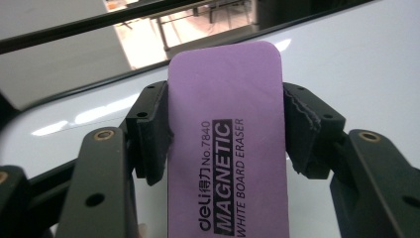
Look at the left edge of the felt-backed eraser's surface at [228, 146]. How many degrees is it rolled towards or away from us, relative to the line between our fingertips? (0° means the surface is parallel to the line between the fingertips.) 8 degrees away from us
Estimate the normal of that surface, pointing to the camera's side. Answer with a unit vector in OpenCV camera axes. x=-0.14, y=-0.06, z=-0.99
